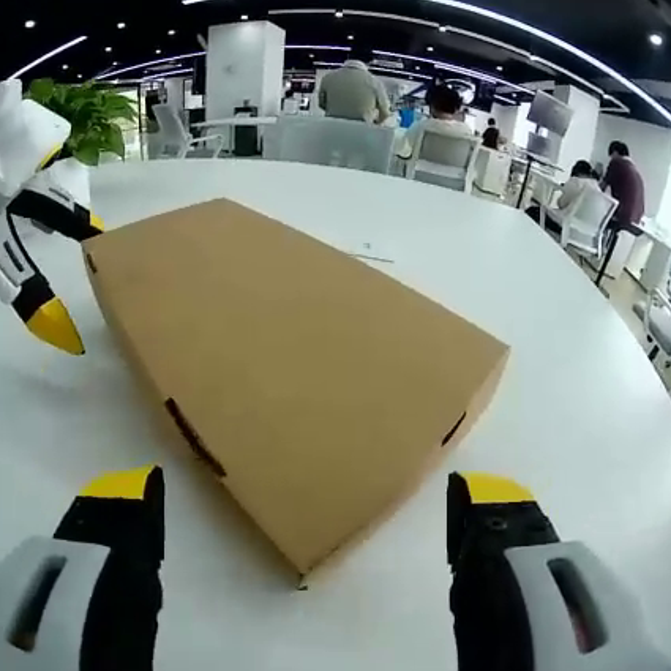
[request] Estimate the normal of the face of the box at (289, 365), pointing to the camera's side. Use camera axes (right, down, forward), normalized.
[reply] (0.12, -0.77, -0.63)
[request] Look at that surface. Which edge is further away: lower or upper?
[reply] Upper.
